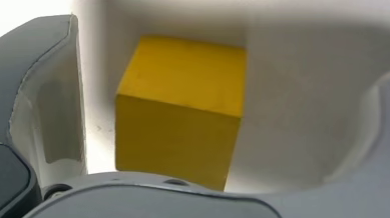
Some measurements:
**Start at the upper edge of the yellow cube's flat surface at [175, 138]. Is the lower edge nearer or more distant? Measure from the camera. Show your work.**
Normal (right, down, forward): [-0.11, 0.54, -0.83]
Result: More distant.

